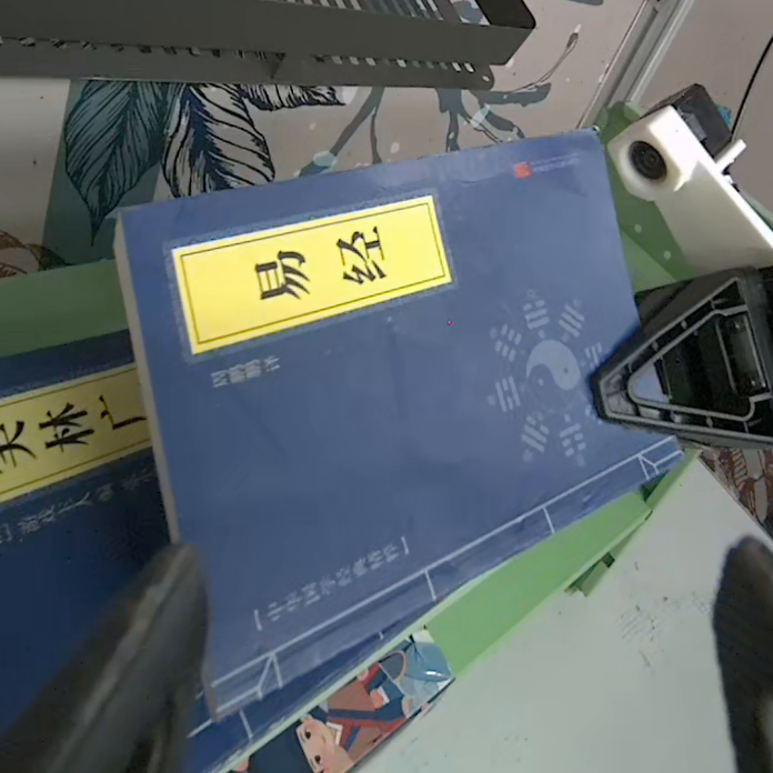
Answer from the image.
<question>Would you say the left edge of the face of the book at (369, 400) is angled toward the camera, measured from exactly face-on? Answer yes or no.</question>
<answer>yes</answer>
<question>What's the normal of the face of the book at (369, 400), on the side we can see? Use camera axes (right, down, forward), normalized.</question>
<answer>[0.42, -0.02, -0.91]</answer>
